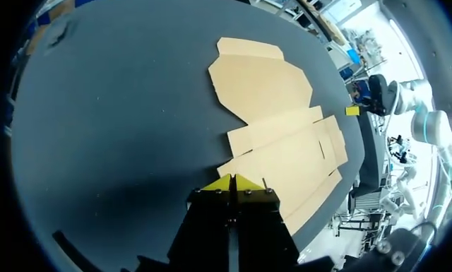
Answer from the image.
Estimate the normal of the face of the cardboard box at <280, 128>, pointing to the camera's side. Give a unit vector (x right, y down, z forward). (0.40, -0.21, -0.89)
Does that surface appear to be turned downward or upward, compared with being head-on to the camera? Up
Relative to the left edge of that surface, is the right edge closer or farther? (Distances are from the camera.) Farther
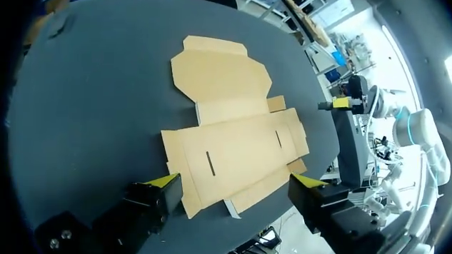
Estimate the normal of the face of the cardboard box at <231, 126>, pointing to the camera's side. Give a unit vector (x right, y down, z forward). (0.49, -0.26, -0.83)
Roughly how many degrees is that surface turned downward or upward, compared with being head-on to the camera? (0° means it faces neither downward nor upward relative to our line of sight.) Up by 18 degrees
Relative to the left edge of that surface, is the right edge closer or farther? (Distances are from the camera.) Farther
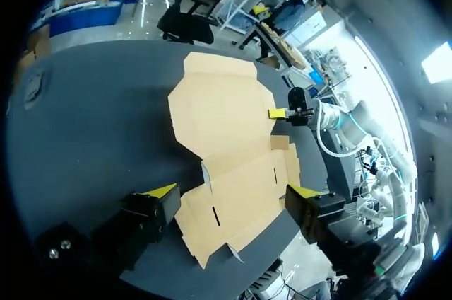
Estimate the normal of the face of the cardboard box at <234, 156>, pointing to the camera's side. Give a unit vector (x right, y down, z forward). (0.62, -0.01, -0.79)
